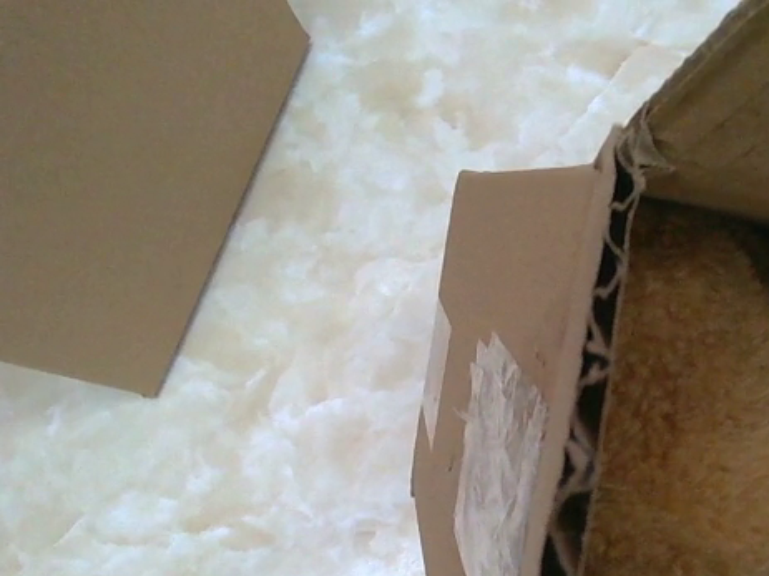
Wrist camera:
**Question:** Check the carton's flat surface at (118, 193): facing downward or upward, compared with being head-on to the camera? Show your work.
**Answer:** Normal (right, down, forward): (0.89, 0.31, -0.34)
Result: down

